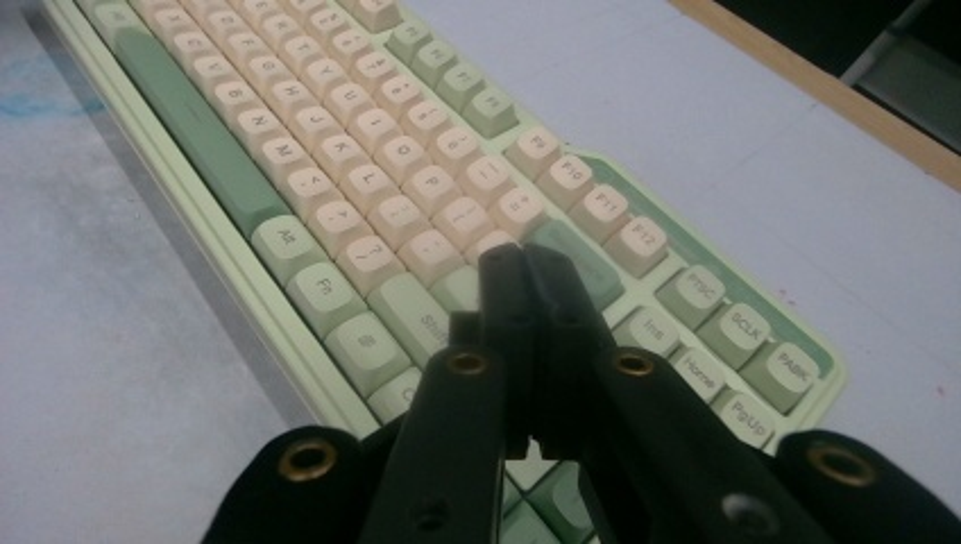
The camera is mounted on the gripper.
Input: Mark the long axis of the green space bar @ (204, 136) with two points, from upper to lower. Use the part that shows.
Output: (122, 30) and (270, 224)
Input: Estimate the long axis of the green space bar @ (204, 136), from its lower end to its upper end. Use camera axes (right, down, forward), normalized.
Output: x=-0.65, y=-0.69, z=0.33
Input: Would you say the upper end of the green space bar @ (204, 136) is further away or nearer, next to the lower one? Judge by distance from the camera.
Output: Further away.
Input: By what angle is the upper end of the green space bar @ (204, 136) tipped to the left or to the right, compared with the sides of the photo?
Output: 37° left.
